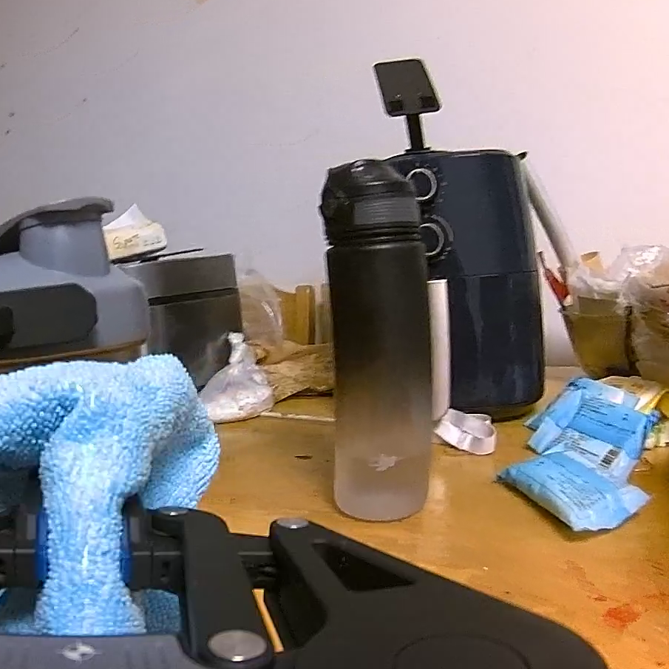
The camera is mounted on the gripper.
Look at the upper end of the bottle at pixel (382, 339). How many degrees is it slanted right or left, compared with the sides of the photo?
Left by 2 degrees.
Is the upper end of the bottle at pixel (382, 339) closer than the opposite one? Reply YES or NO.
YES
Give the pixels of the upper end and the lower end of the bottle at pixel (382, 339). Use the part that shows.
(363, 160) and (379, 520)
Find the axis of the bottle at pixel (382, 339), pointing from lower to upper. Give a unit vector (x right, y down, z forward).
x=-0.06, y=-0.99, z=-0.13
